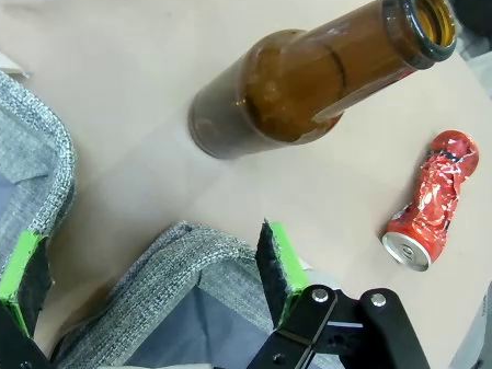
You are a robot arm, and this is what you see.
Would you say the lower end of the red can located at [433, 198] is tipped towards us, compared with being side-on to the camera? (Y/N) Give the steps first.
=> Ends: lower [404, 265]; upper [457, 130]
Axis, upper to lower (right, down, forward): (-0.55, 0.76, -0.34)
Result: Y
